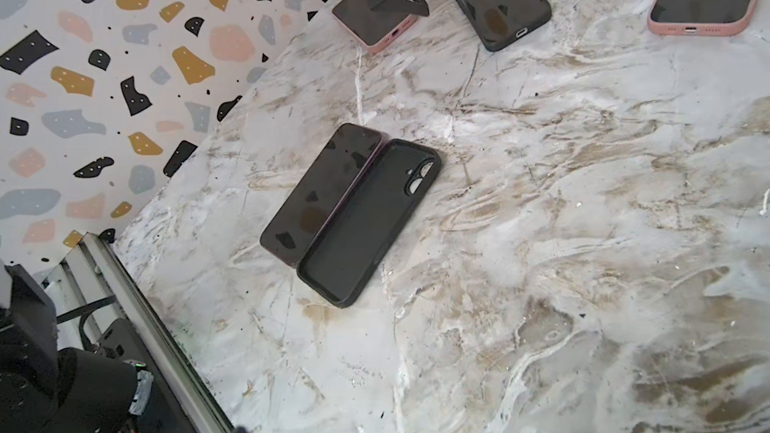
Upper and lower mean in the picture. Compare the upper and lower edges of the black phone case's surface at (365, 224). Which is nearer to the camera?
the lower edge

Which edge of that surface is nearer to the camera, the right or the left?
the right edge

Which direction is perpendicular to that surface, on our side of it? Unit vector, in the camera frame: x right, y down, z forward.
x=-0.50, y=-0.50, z=-0.70

